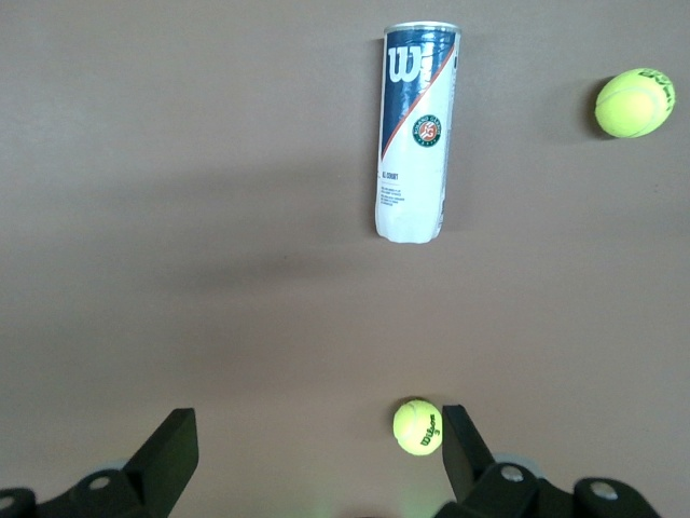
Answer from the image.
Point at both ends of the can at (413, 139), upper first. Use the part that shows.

(422, 22) and (406, 242)

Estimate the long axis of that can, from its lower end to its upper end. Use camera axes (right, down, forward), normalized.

(0.02, -0.95, -0.32)

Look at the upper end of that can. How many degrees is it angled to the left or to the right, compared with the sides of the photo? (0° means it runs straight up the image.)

4° right.

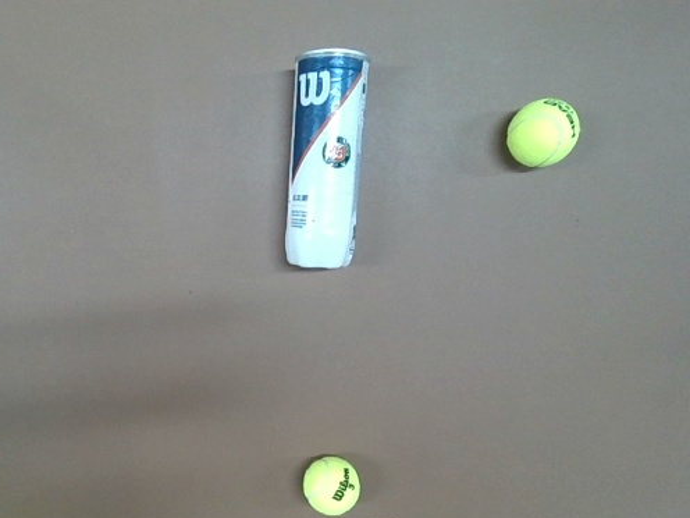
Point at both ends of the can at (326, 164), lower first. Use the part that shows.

(317, 268) and (337, 49)

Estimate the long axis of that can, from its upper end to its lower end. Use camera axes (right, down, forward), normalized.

(-0.09, 0.99, 0.08)

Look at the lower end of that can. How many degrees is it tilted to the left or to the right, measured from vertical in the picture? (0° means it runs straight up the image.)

5° left.

